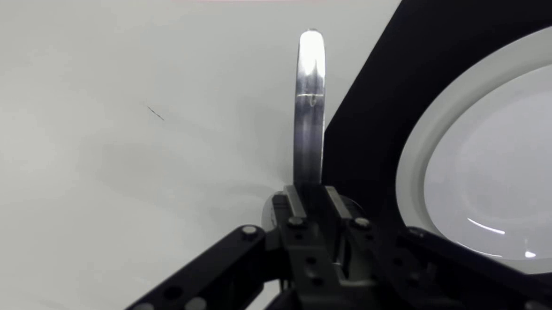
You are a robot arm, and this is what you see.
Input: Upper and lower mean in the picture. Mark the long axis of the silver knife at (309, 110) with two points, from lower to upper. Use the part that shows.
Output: (306, 185) and (312, 30)
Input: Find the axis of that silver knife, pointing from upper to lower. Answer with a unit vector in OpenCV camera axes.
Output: [-0.02, 0.99, 0.12]
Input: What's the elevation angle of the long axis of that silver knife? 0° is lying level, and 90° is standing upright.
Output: 21°.
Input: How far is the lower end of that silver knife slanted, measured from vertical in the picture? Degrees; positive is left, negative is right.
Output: 2
